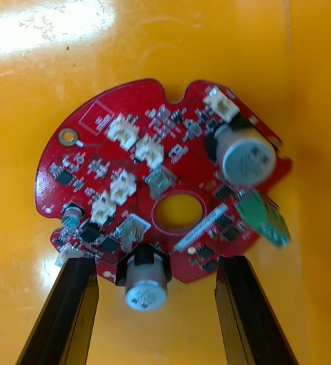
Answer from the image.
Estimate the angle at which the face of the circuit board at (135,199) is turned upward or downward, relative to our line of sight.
Downward by 33°.
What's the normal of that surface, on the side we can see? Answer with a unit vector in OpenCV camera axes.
[0.16, 0.50, -0.85]
